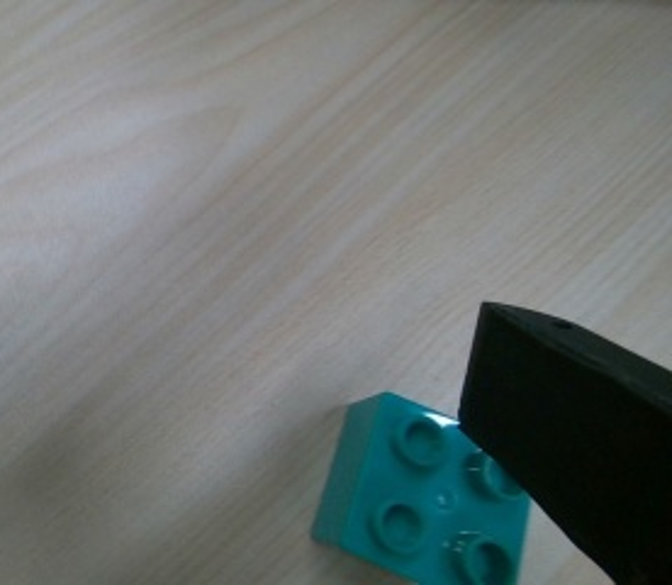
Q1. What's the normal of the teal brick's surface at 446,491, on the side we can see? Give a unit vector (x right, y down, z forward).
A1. x=0.33, y=-0.28, z=-0.90

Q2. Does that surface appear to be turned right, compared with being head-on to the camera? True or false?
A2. True.

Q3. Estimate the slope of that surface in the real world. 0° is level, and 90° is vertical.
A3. 3 degrees.

